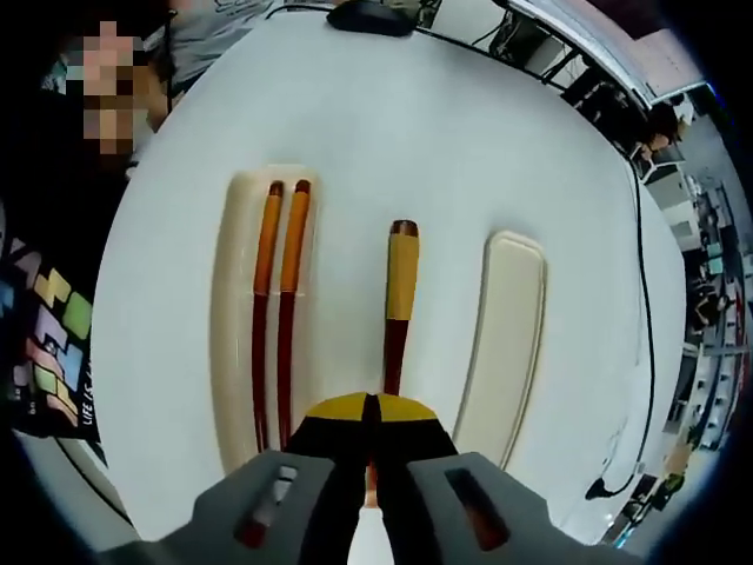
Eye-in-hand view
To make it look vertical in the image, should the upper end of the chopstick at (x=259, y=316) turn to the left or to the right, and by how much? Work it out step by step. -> Ends: upper (x=278, y=181); lower (x=264, y=451)
Result: turn it 3 degrees left
